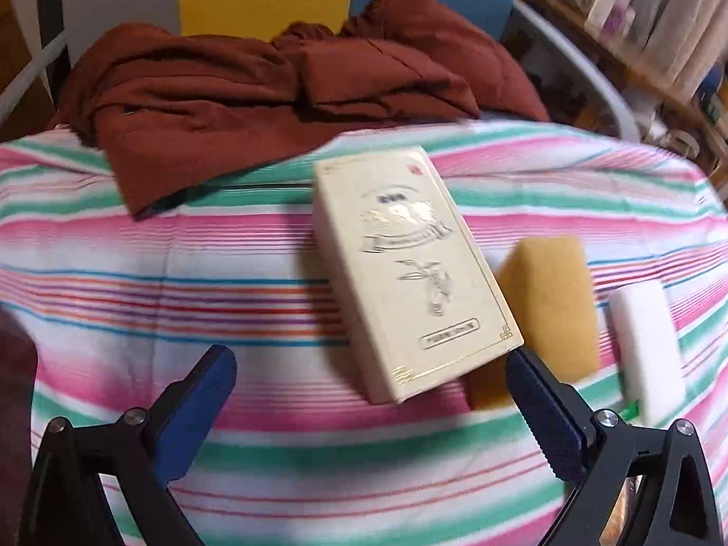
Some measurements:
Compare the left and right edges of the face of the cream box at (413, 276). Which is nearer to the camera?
the left edge
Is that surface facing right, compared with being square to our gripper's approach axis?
yes
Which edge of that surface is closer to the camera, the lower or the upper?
the lower edge
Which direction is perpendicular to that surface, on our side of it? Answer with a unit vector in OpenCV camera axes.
[0.13, -0.41, -0.90]
